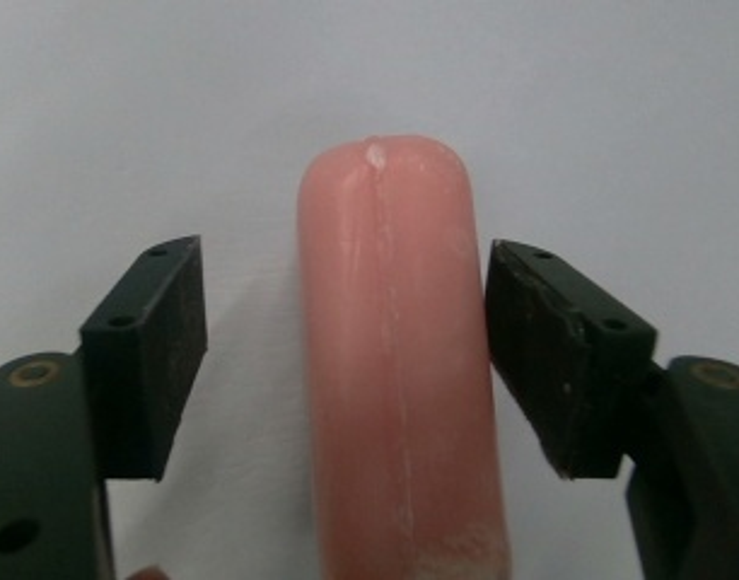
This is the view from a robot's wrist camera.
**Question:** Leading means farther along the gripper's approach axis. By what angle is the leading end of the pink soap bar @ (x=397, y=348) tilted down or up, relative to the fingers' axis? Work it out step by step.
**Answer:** Ends: upper (x=386, y=137); lower (x=408, y=579)
Axis, lower to upper (right, down, forward): (-0.05, -0.99, 0.13)
Fingers: (-0.10, -0.30, 0.95)
Result: up by 65 degrees

